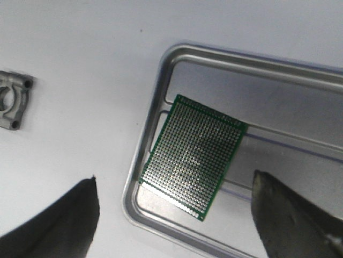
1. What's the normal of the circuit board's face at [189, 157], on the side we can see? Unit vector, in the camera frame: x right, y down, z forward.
x=-0.31, y=-0.06, z=-0.95
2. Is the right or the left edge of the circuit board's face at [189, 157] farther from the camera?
the left edge
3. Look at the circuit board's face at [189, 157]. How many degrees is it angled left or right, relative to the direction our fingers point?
left by 19 degrees
